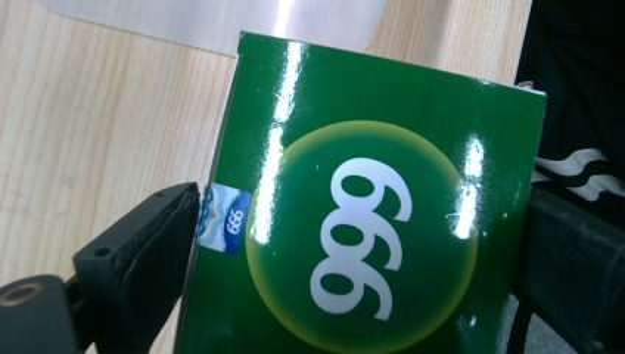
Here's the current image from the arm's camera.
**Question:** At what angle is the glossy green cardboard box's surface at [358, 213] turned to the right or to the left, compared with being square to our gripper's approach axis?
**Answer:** 1 deg to the right

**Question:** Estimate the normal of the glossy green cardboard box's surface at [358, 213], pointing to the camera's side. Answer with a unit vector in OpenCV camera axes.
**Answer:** x=0.02, y=-0.05, z=-1.00

